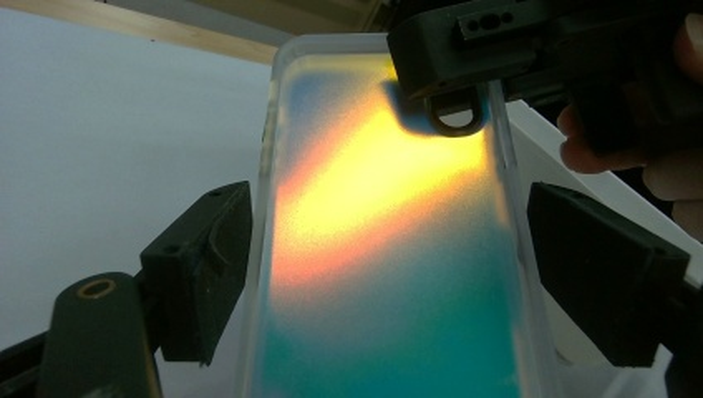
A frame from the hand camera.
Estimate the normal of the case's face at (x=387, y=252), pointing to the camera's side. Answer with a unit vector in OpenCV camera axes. (-0.03, -0.48, -0.87)
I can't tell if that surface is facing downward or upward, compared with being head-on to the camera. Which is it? upward
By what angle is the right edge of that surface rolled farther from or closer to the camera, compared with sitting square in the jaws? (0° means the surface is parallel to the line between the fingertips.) 2 degrees closer to the camera
